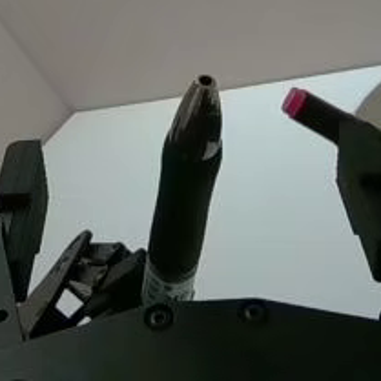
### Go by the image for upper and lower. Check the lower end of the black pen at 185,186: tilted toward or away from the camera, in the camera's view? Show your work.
Ends: lower 164,307; upper 204,75
Axis, upper to lower (right, down, forward): x=-0.12, y=0.66, z=0.74
Result: Away

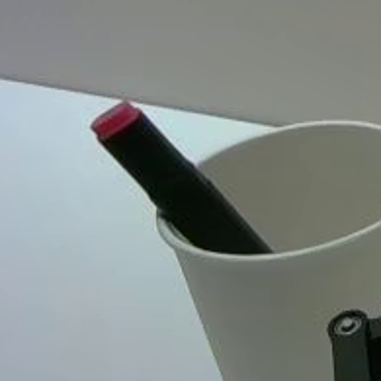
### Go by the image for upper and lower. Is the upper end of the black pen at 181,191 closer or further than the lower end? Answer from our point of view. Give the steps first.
Ends: upper 103,114; lower 255,265
Axis, lower to upper (right, down, forward): x=-0.65, y=-0.71, z=-0.27
Result: Closer

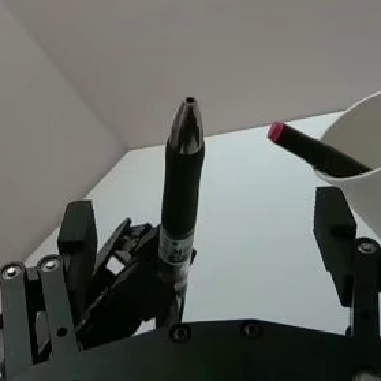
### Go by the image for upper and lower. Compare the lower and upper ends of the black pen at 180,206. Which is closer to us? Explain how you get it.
Ends: lower 170,326; upper 188,97
Axis, upper to lower (right, down, forward): x=-0.06, y=0.61, z=0.79
Result: Upper

